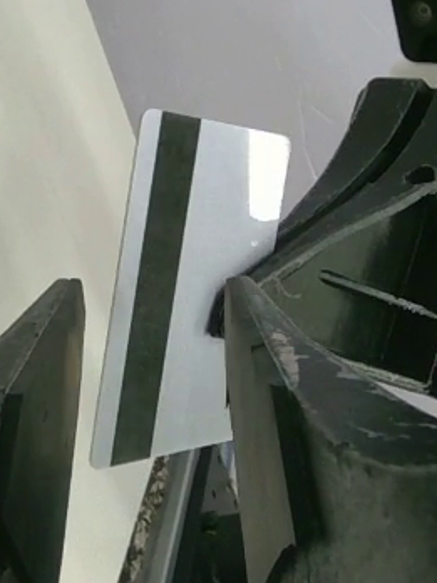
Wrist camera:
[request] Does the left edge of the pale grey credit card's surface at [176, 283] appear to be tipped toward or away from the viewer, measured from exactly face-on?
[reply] Toward.
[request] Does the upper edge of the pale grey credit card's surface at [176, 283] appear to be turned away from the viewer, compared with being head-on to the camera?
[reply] No.
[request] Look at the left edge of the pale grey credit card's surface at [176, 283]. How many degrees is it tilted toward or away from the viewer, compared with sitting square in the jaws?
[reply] 39° toward.
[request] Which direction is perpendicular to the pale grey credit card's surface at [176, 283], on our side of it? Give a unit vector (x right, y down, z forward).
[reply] (0.69, 0.23, -0.69)
